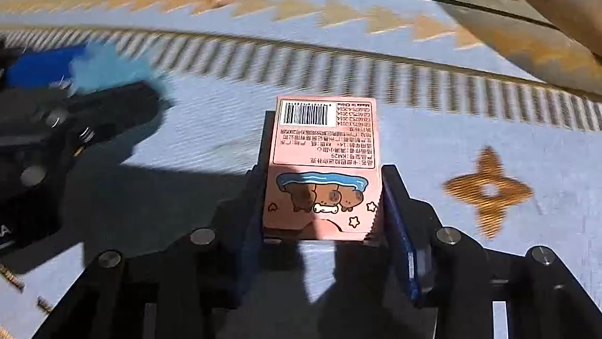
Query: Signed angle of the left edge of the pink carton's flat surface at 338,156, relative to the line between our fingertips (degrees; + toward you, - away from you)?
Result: -1
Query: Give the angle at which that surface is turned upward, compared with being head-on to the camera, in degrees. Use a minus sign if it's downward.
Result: 25
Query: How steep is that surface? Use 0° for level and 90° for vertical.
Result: 2°
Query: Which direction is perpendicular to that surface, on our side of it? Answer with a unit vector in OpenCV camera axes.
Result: x=-0.07, y=-0.38, z=-0.92
